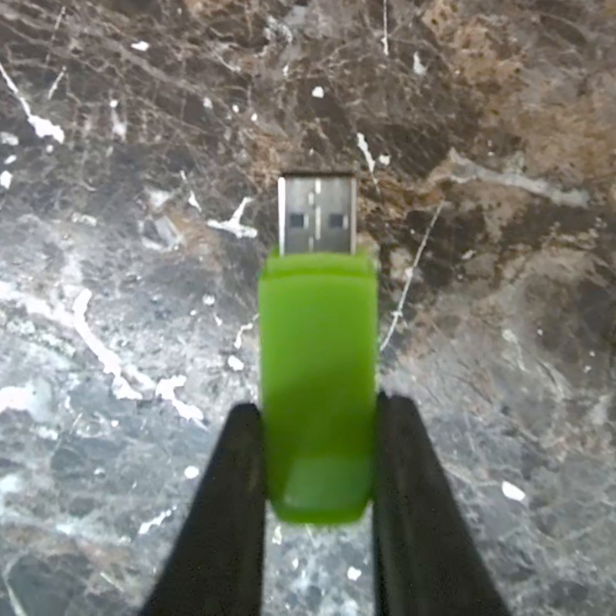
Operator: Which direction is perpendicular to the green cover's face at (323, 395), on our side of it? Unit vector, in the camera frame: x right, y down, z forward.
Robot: (0.00, 0.39, -0.92)
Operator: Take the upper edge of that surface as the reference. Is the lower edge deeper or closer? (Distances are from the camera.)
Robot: Deeper
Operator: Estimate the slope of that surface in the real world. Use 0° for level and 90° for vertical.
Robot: 5°
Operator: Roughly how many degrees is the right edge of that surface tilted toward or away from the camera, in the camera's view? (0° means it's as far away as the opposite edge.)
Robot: 2° away
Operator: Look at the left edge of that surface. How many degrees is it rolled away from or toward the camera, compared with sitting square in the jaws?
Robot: 2° toward
